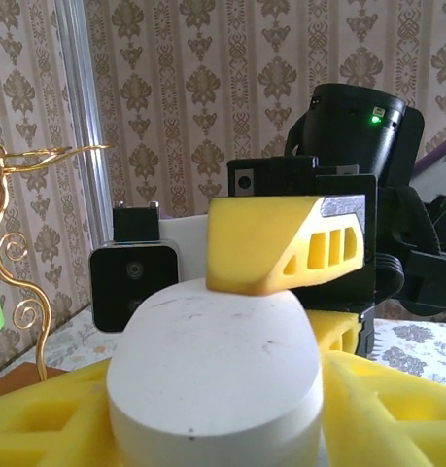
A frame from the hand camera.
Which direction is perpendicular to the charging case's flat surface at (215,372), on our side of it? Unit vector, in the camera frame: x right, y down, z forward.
[-0.04, -0.94, -0.35]
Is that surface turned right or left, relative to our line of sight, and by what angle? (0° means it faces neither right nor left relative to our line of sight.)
Left by 4°
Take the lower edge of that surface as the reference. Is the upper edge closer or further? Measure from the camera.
Further
